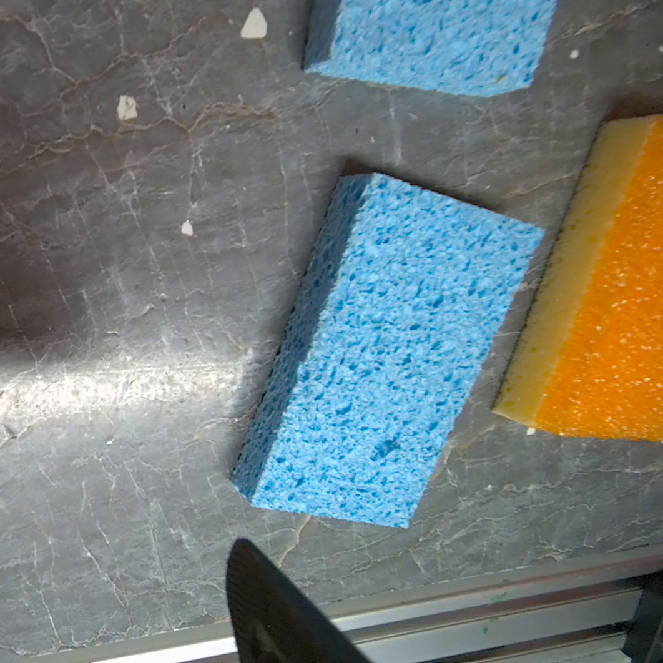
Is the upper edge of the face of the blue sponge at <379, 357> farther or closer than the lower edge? closer
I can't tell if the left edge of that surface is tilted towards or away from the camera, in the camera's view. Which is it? towards
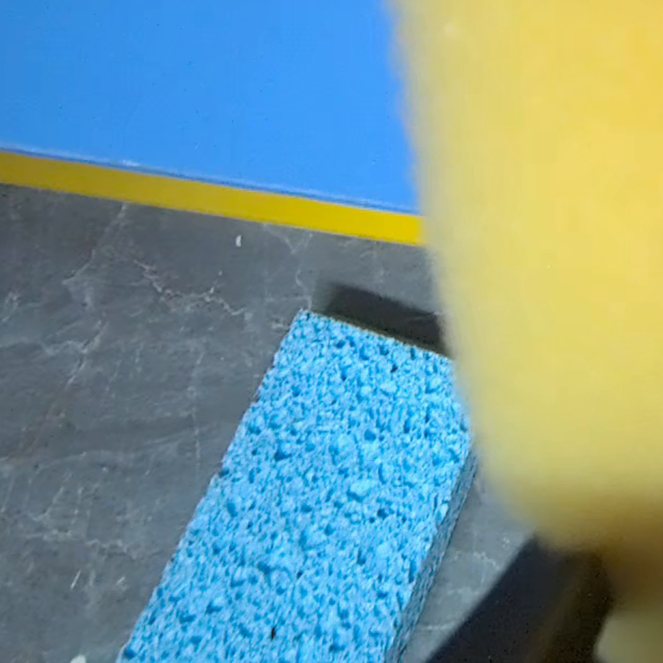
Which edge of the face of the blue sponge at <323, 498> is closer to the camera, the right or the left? right
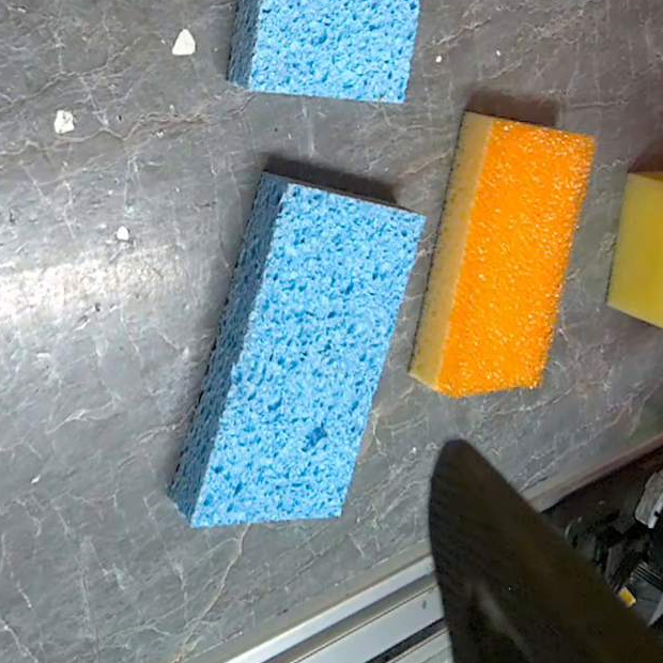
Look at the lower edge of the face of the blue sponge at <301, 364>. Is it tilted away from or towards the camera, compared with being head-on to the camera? away
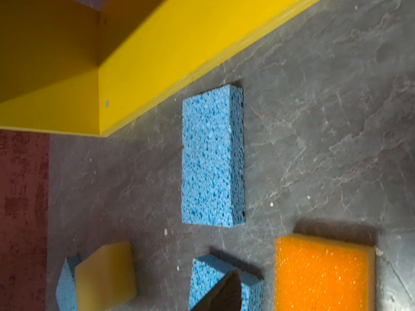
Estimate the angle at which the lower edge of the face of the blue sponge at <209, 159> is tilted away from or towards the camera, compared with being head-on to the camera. towards by 3 degrees
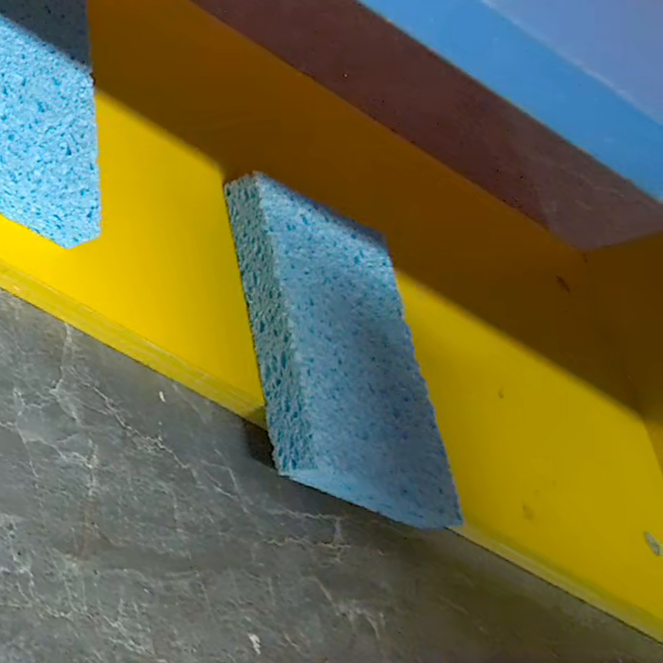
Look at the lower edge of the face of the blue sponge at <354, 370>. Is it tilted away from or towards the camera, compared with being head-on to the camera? towards
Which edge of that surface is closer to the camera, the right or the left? left
